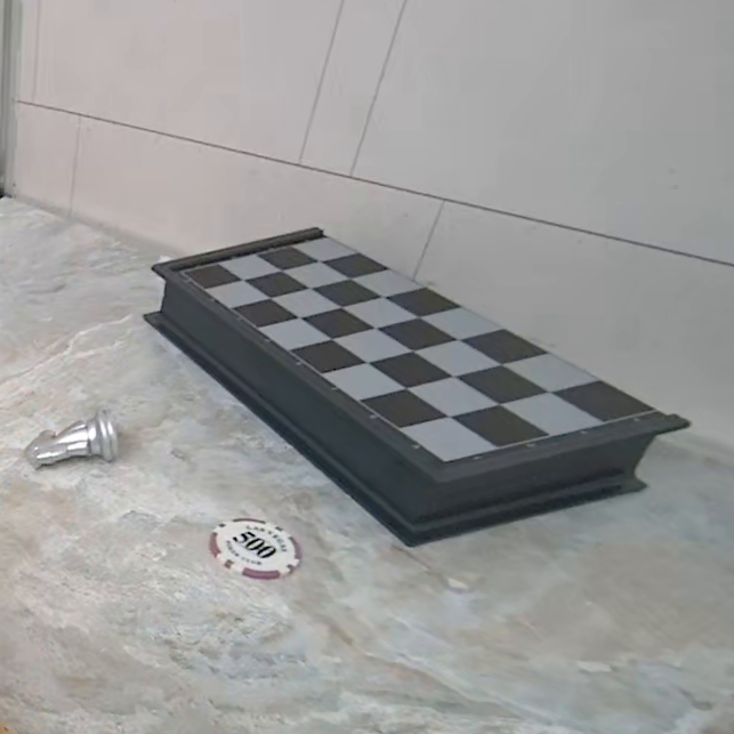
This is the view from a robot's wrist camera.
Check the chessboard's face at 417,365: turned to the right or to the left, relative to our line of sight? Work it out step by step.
Normal (right, down, forward): [0.23, -0.84, -0.50]
Result: right
